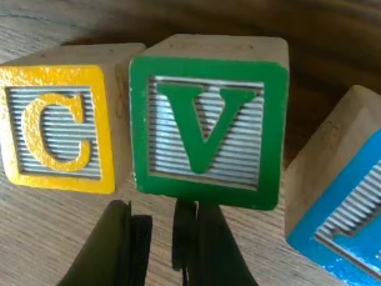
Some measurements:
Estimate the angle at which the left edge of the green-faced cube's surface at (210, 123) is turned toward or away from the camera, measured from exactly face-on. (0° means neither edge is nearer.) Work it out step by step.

Normal (right, down, forward): [-0.16, 0.39, -0.91]
Result: Away by 7°

